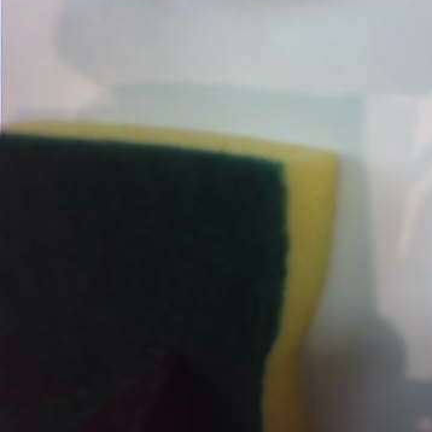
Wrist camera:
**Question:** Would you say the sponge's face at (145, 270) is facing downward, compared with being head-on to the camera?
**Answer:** yes

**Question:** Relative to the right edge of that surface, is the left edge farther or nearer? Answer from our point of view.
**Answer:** farther

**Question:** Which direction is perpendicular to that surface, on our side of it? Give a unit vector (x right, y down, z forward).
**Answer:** [-0.50, 0.24, -0.83]

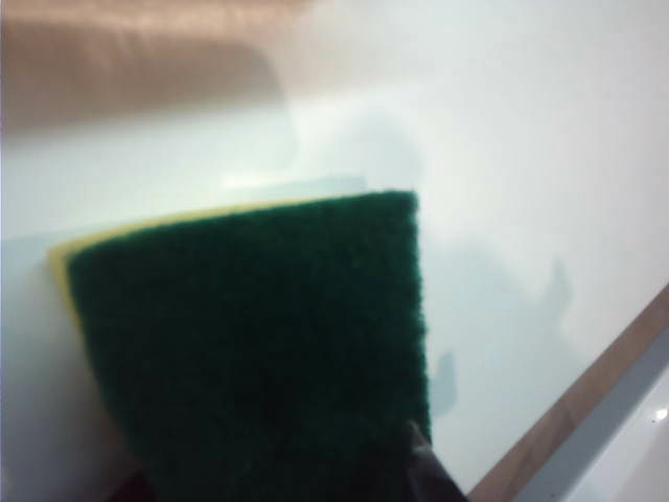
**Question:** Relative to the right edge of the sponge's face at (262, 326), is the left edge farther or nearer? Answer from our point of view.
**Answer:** nearer

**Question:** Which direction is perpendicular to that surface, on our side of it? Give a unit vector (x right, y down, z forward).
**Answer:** [0.59, -0.01, -0.81]

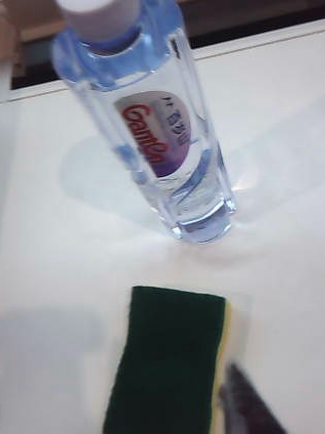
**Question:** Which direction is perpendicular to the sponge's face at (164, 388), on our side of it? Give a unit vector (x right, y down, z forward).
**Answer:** [-0.19, -0.42, -0.89]

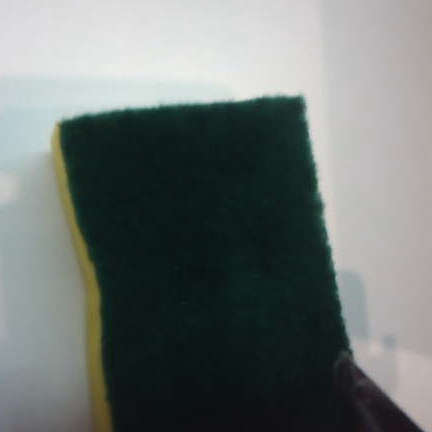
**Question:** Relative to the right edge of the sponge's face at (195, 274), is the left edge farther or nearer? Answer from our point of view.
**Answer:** nearer

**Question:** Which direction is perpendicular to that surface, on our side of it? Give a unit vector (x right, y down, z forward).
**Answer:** [0.38, -0.03, -0.92]

